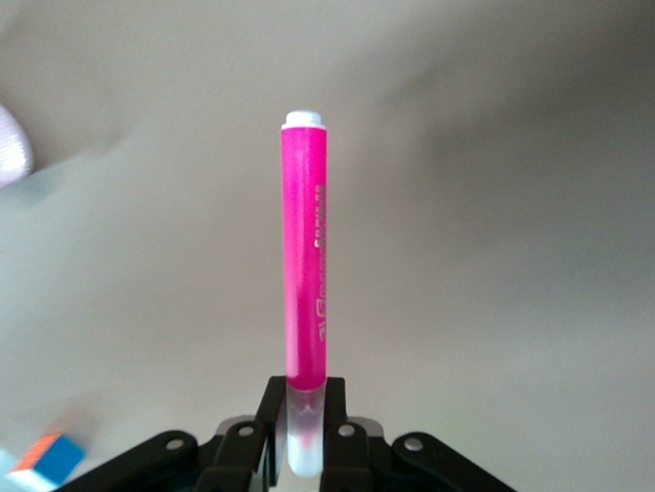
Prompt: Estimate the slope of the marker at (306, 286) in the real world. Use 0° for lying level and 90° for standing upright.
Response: 22°

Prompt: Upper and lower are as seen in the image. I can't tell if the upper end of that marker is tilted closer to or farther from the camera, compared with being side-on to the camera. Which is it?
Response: Closer

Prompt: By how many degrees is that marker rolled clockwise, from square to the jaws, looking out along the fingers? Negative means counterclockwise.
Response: 2

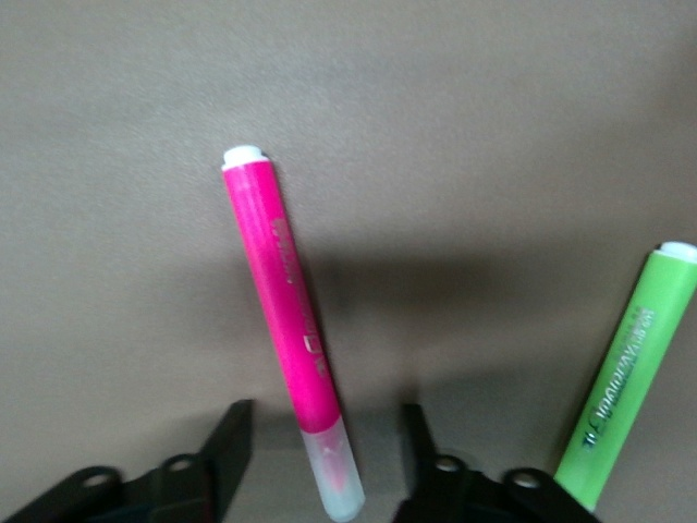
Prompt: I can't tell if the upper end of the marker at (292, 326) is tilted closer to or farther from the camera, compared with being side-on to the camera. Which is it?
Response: Closer

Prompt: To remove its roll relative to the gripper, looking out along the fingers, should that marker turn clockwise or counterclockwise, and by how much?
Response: Turn it 13° CW

